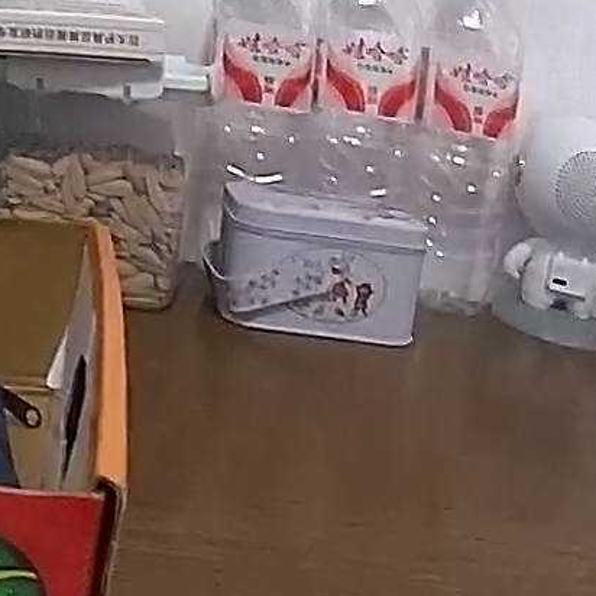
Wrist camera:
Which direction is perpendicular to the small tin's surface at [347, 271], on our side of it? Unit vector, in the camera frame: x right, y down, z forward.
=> (0.23, 0.23, -0.95)
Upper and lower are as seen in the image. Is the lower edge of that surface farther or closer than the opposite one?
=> farther
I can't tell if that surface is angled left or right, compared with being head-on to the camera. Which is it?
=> right
